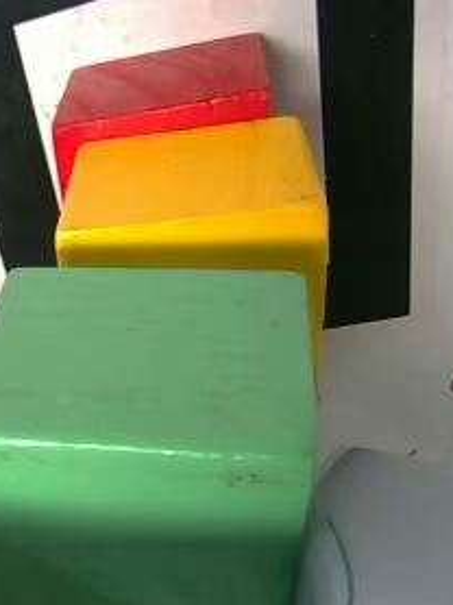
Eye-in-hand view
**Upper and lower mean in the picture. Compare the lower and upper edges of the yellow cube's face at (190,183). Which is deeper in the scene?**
upper

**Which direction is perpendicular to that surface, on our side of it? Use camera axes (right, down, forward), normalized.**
(-0.04, -0.86, -0.50)

